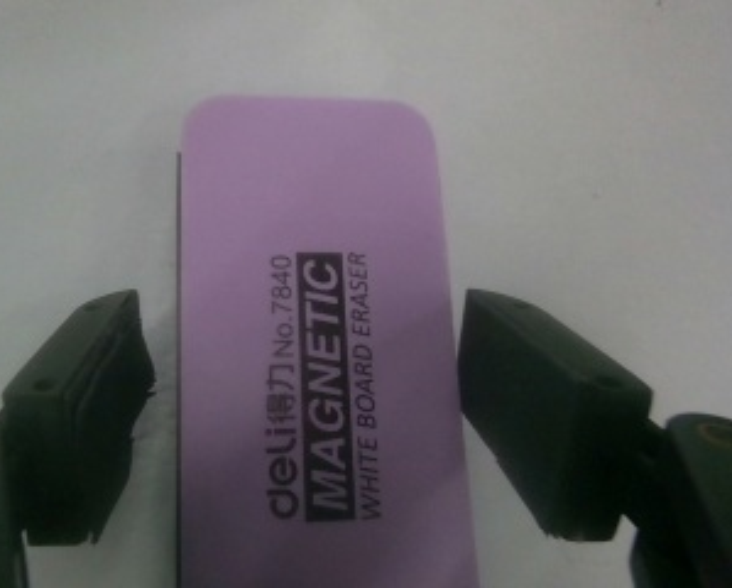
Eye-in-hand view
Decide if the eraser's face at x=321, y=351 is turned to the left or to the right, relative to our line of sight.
right
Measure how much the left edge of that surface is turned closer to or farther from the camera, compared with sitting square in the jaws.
closer by 5°
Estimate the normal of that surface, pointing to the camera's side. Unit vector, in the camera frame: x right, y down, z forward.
(0.30, -0.20, -0.93)
